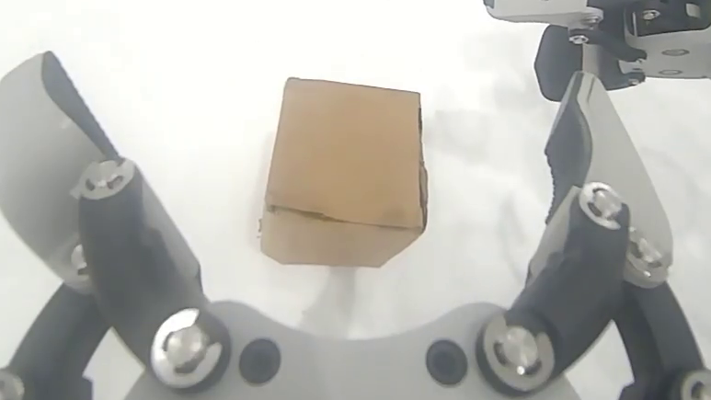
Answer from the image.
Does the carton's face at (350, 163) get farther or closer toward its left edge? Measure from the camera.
Closer.
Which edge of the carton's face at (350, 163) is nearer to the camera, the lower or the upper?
Lower.
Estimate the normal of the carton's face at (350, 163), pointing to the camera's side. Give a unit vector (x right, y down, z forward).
x=0.16, y=-0.30, z=-0.94
